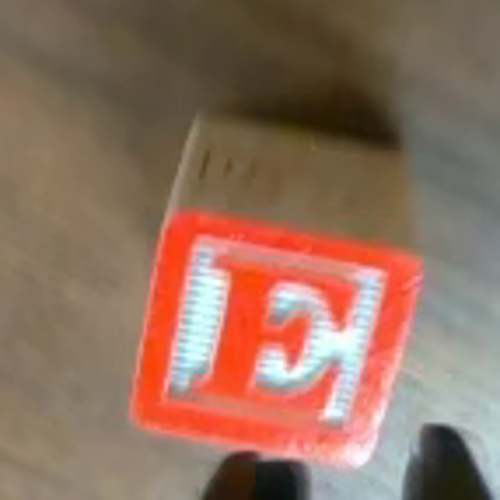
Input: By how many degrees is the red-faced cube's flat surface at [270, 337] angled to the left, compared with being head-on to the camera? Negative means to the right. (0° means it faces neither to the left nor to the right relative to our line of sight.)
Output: 2
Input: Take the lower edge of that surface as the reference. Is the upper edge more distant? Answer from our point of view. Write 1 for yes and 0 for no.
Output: 0
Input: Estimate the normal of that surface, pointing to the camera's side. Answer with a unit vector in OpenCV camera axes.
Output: (-0.05, 0.44, -0.90)
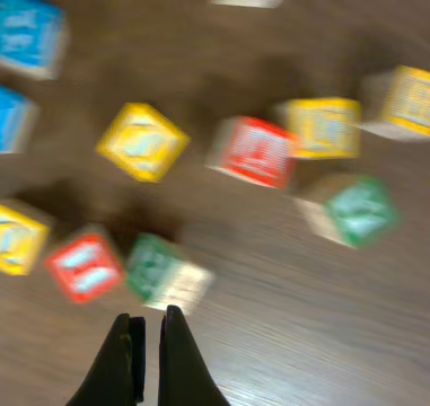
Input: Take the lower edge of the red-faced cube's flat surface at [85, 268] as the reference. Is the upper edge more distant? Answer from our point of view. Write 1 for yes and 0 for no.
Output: 0
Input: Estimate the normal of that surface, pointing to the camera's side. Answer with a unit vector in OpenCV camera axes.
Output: (0.28, 0.13, -0.95)
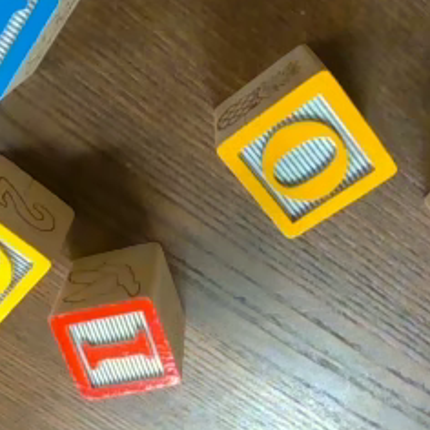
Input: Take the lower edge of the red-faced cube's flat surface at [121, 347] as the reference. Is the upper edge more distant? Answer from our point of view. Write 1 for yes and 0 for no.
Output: 0
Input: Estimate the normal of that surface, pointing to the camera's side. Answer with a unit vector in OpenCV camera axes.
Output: (0.02, 0.44, -0.90)
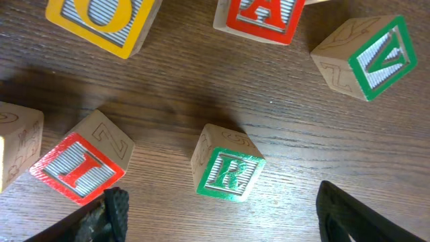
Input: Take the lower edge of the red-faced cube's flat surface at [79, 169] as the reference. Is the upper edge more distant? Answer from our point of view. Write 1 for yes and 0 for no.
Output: 0
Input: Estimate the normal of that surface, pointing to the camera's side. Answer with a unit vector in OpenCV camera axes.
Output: (0.18, 0.36, -0.91)
